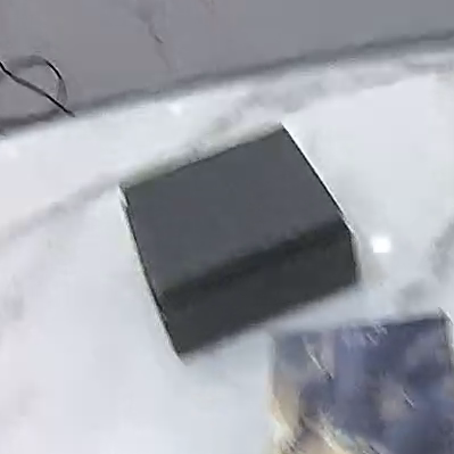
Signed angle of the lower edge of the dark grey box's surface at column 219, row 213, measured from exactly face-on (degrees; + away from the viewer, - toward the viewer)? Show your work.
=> Normal (right, down, forward): (-0.23, -0.76, -0.61)
Result: -53
